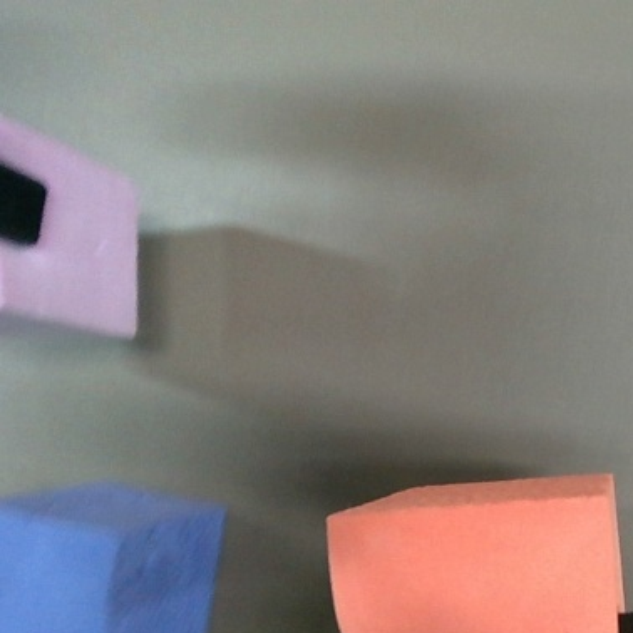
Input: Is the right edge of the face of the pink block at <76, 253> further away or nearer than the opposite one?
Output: further away
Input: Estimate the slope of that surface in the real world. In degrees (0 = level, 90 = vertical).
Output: 82°
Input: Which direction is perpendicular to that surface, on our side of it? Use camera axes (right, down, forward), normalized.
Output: [0.94, -0.04, -0.35]
